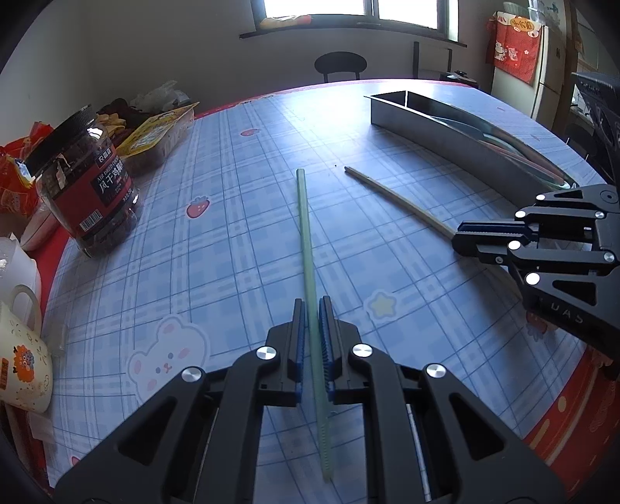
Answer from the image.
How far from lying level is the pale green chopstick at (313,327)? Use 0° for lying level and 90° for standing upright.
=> 1°
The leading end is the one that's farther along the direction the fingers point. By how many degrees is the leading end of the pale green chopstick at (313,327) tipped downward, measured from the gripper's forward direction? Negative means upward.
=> -36
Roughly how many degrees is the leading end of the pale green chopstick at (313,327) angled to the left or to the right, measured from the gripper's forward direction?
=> 5° to the left
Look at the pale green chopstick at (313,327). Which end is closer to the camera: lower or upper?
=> the lower end
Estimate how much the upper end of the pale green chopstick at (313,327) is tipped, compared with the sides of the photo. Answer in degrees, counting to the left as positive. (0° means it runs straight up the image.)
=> 5
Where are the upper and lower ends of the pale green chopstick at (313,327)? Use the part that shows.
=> (299,168) and (328,481)
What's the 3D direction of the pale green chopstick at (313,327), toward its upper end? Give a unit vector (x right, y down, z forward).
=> x=-0.08, y=-0.79, z=0.61
